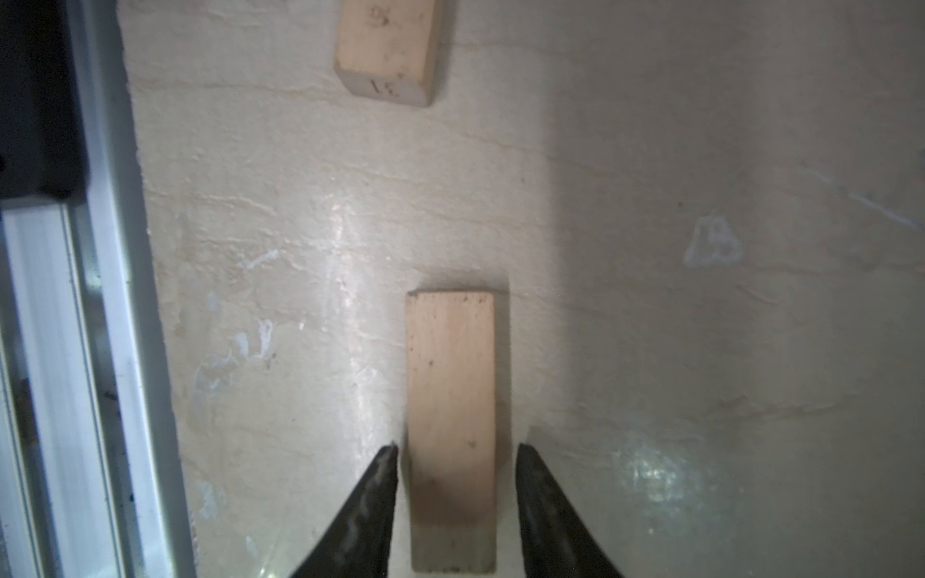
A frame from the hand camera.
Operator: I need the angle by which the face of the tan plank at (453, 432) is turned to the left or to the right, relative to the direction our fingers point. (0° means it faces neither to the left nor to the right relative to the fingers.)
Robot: to the left by 3 degrees
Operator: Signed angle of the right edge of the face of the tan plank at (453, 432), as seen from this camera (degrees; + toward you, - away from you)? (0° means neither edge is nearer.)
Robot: 3
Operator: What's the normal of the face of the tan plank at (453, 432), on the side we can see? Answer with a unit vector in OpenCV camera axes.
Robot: (-0.02, 0.07, -1.00)
